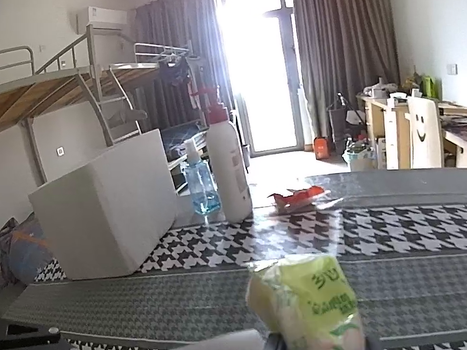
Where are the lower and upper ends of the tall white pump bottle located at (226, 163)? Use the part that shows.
(240, 222) and (214, 103)
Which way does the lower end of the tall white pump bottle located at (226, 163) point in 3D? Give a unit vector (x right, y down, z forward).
x=0.23, y=0.96, z=0.13
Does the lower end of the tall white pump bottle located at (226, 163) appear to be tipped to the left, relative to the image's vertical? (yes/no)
no
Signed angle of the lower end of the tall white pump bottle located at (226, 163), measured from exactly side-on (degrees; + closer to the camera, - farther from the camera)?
-5
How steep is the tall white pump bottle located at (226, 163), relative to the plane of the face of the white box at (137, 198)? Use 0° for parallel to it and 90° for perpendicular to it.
3 degrees
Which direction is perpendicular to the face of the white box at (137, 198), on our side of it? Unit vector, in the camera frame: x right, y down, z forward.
x=0.93, y=-0.12, z=-0.34
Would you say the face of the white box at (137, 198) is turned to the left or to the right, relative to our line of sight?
right
